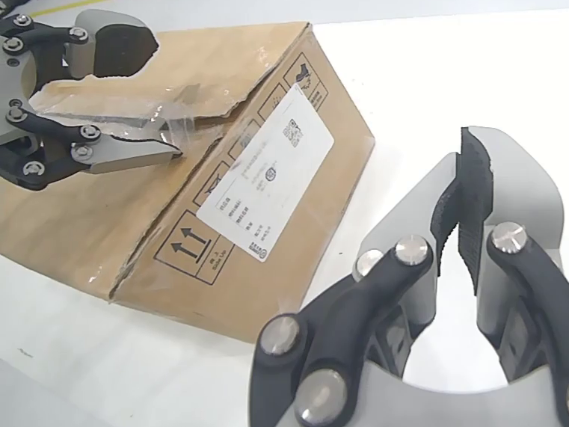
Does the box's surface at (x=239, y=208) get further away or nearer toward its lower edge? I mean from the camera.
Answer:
further away
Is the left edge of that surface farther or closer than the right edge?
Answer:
closer
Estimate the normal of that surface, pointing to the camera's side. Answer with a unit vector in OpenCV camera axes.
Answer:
x=0.72, y=0.16, z=-0.67
